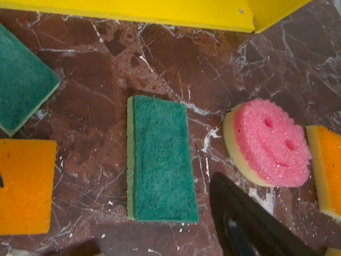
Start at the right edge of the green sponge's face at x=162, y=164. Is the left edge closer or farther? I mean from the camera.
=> closer
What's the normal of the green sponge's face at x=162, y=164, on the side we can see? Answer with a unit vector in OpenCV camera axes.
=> [0.55, -0.22, -0.81]
